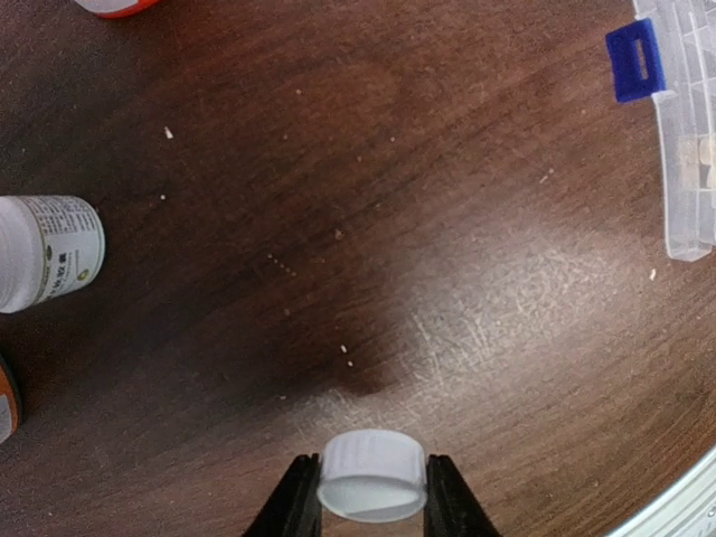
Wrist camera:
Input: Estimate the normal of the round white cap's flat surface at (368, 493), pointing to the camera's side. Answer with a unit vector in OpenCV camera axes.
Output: x=-0.11, y=0.38, z=-0.92
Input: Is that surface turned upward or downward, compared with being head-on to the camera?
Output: Downward.
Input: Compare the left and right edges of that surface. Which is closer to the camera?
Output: The right edge.
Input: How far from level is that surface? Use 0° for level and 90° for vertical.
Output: 17°.
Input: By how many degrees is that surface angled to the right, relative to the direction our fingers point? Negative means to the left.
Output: -4
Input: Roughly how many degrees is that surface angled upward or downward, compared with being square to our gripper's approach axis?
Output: 0°.
